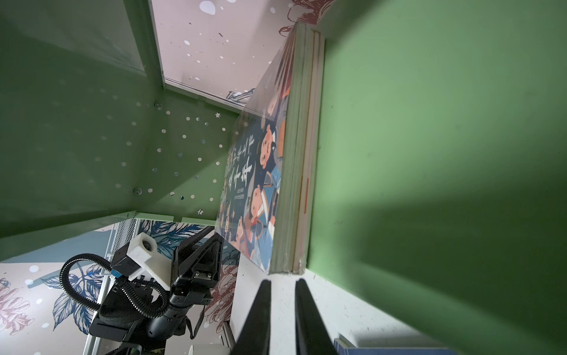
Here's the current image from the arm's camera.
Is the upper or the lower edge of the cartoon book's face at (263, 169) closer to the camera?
lower

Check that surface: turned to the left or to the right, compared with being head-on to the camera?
left

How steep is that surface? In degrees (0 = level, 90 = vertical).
4 degrees

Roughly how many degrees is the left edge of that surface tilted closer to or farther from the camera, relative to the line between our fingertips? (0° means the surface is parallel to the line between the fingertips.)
64 degrees farther

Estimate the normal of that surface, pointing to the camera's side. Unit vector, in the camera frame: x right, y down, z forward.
x=-0.89, y=-0.18, z=-0.42

